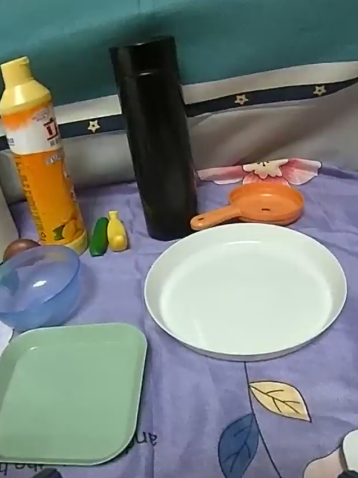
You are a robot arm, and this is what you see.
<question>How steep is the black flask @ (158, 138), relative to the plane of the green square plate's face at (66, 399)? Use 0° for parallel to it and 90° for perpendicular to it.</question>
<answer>87 degrees</answer>
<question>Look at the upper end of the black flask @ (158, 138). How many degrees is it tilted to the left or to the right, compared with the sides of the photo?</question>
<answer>left by 9 degrees</answer>
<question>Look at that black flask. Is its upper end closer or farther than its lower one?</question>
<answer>closer</answer>
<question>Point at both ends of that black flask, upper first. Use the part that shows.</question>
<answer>(143, 39) and (174, 238)</answer>
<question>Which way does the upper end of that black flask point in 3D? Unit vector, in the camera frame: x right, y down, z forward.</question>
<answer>(-0.13, -0.85, -0.51)</answer>
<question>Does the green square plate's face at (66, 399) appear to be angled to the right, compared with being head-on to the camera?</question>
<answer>no</answer>
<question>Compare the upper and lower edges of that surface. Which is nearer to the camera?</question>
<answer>lower</answer>
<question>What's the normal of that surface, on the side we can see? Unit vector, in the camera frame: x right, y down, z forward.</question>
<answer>(-0.12, -0.83, -0.55)</answer>
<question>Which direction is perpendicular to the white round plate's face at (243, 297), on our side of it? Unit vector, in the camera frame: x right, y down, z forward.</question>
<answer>(-0.14, -0.82, -0.56)</answer>
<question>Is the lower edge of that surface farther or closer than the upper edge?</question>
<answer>closer</answer>
